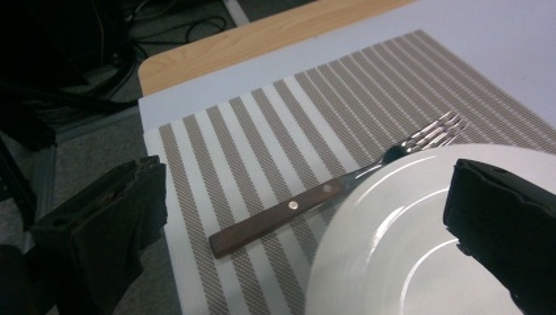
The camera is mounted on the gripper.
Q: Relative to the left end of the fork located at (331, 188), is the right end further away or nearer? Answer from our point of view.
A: further away
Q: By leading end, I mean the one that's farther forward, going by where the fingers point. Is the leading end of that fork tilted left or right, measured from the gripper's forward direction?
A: right
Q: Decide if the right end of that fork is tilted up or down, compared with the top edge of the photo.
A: up
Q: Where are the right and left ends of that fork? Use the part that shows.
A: (463, 119) and (212, 250)
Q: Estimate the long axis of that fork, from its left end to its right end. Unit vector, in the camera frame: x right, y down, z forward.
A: x=0.88, y=-0.41, z=0.24
